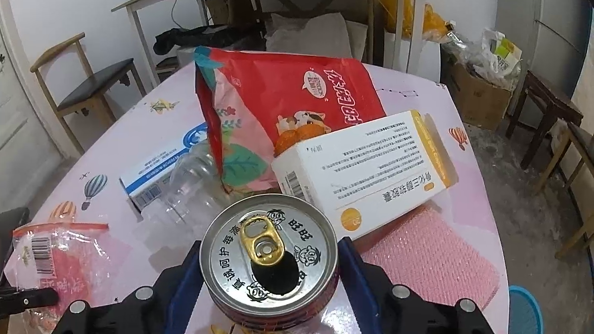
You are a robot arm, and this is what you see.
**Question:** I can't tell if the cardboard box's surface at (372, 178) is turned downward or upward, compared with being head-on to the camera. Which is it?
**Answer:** up

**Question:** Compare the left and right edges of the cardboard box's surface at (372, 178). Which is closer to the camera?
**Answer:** left

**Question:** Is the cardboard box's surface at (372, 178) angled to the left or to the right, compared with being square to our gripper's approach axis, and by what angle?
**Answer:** 4° right

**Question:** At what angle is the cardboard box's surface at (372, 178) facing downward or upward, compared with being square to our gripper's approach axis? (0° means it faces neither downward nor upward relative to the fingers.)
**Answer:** 26° up

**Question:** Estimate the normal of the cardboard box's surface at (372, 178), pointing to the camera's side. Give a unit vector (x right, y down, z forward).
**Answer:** x=0.17, y=-0.27, z=-0.95

